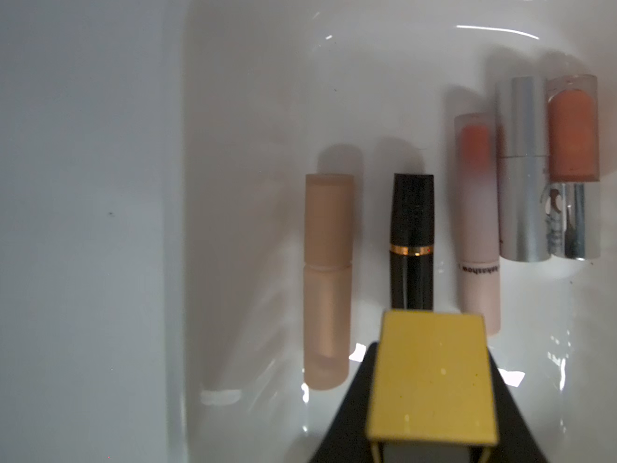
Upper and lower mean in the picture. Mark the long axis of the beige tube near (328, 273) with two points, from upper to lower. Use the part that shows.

(331, 174) and (325, 389)

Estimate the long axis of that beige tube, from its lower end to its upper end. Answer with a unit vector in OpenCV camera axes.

[0.00, -0.97, -0.23]

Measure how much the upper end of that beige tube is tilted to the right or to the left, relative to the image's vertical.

To the right by 2 degrees.

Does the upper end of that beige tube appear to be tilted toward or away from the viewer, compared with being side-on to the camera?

Toward the viewer.

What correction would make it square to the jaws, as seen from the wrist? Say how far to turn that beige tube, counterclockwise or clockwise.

Turn it counterclockwise by 3 degrees.

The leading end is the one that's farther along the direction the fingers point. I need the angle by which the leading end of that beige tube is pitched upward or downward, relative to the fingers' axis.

Upward by 67 degrees.

